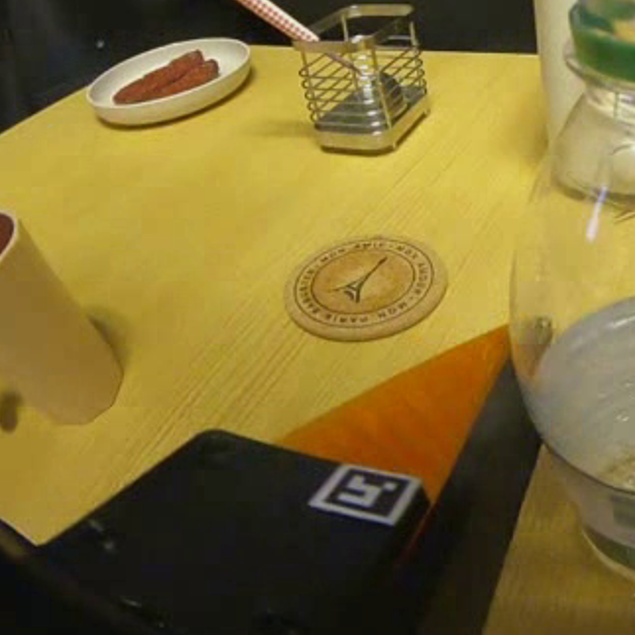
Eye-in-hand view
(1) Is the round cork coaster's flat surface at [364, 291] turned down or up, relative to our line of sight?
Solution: up
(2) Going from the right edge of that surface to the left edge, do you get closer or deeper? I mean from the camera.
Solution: deeper
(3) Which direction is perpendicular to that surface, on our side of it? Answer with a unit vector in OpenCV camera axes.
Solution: [-0.32, -0.68, -0.66]
